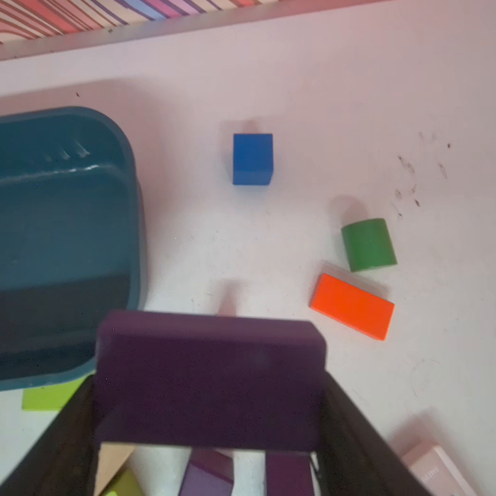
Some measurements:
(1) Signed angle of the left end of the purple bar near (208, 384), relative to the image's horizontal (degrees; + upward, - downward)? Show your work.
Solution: Ends: left (89, 377); right (329, 391)
Result: 3
